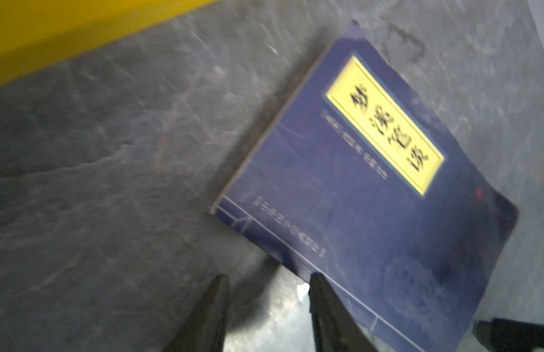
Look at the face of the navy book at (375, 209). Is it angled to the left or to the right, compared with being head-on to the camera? right
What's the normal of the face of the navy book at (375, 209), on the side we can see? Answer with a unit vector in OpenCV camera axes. (0.31, -0.04, -0.95)
